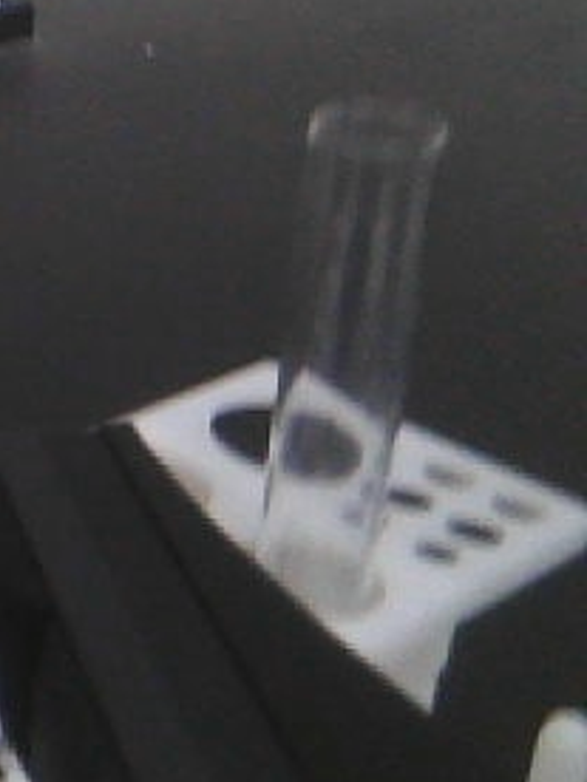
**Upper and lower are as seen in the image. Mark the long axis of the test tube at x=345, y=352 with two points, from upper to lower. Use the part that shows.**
x=381, y=98 and x=310, y=611

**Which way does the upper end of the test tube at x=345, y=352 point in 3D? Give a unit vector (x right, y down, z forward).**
(0.12, -0.86, -0.49)

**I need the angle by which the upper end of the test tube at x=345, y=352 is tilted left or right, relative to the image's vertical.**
Right by 8 deg.

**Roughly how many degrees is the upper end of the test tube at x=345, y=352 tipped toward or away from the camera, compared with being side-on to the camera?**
Toward the camera by 29 deg.

